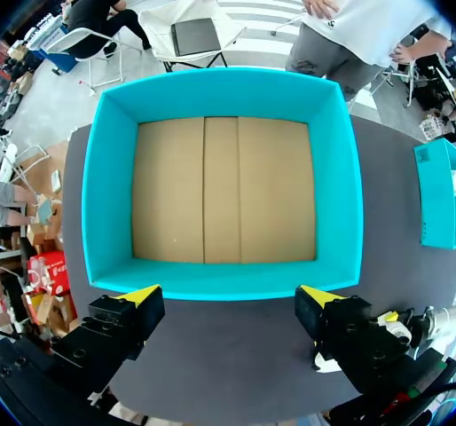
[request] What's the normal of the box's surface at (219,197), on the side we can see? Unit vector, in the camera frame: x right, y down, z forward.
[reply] x=0.00, y=-0.02, z=-1.00
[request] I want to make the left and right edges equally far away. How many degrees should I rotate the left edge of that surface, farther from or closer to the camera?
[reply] turn it closer to the camera by 3°
